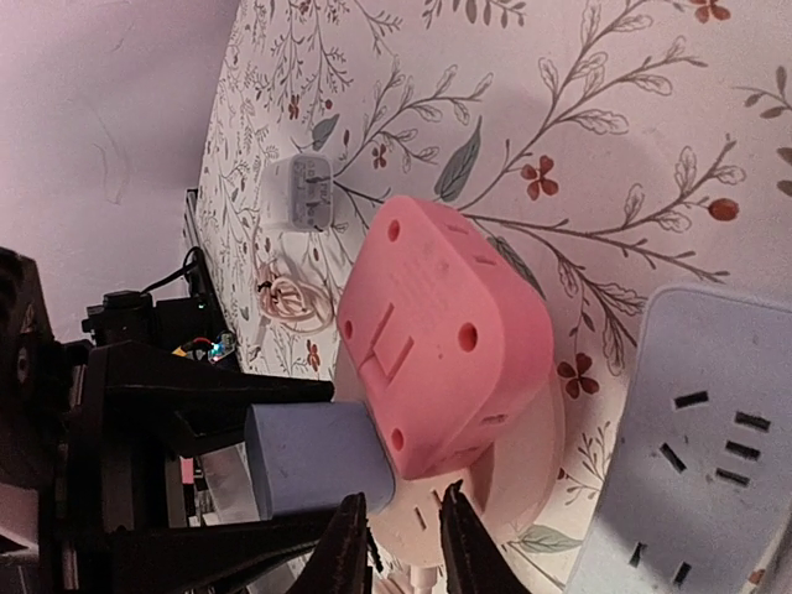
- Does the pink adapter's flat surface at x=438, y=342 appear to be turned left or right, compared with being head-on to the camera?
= left
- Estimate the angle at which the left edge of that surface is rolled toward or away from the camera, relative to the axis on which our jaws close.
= 56 deg away from the camera
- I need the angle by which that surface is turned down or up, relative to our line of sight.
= 0 deg
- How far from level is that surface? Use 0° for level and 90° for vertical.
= 10 deg
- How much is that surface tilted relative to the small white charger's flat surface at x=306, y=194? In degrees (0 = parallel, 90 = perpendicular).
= 82 deg
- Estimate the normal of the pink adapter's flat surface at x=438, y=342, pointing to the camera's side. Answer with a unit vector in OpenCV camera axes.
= [-0.84, -0.06, -0.54]
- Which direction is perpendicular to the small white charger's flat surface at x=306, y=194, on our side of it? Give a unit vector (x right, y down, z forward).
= [0.65, 0.14, -0.75]
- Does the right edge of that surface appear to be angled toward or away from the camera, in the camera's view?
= away from the camera
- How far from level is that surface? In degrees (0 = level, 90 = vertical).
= 88 deg
